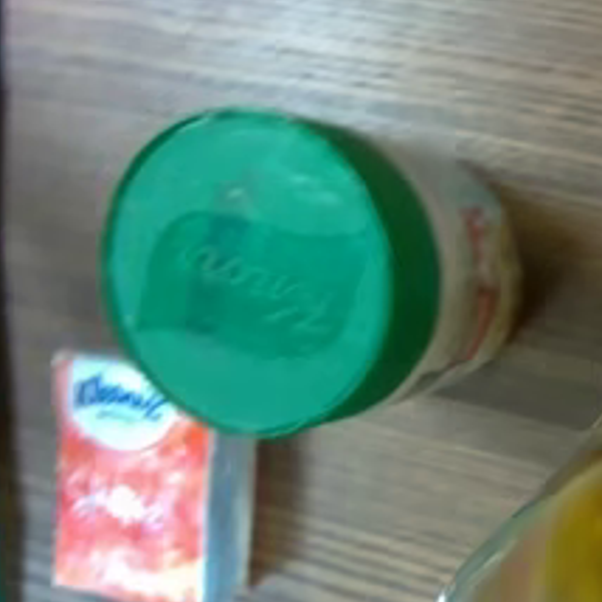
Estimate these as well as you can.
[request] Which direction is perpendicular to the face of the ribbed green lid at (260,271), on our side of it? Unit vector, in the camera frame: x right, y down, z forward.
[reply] (-0.52, 0.07, -0.85)
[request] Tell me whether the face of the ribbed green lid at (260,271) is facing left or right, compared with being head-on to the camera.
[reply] left
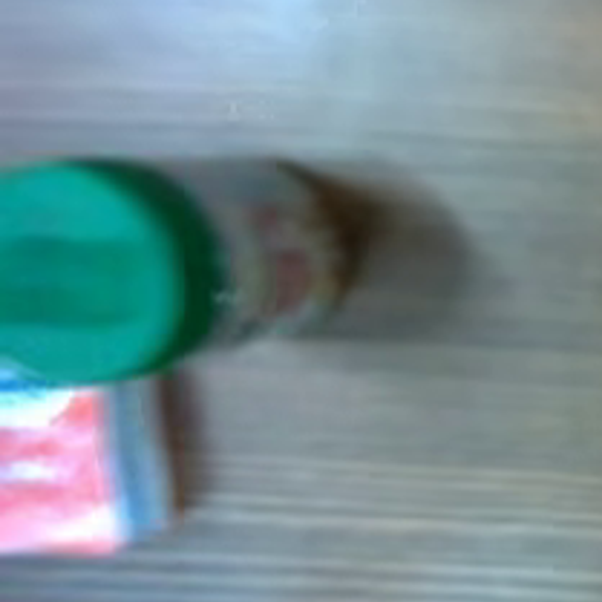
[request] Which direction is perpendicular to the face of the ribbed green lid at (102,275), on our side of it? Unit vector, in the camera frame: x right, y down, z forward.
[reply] (-0.53, 0.17, -0.83)
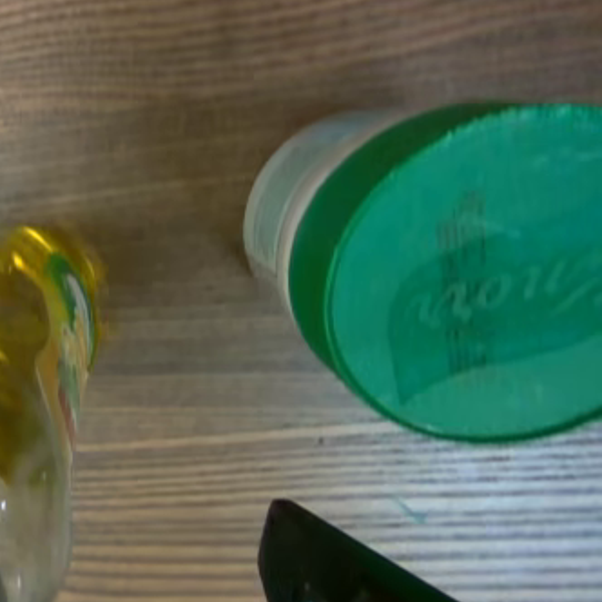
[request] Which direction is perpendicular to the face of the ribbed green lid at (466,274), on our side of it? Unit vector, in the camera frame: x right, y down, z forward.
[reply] (0.25, 0.31, -0.92)
